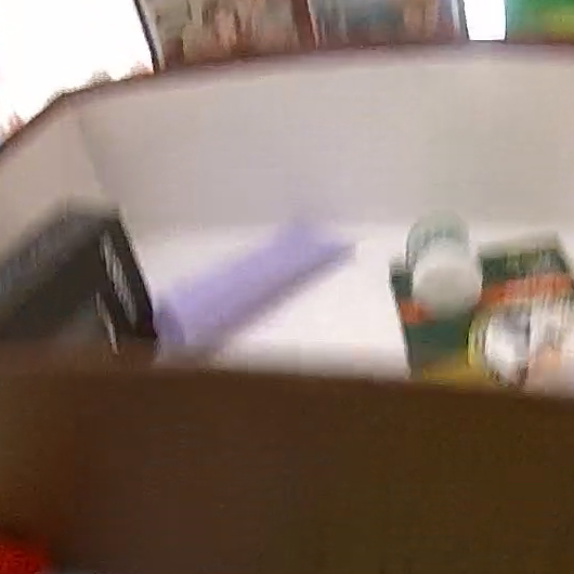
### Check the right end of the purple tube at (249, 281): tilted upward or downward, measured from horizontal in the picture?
up

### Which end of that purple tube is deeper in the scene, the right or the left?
right

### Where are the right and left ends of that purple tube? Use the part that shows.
(341, 226) and (158, 340)

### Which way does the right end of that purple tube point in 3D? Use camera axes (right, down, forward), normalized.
x=0.68, y=-0.44, z=0.59

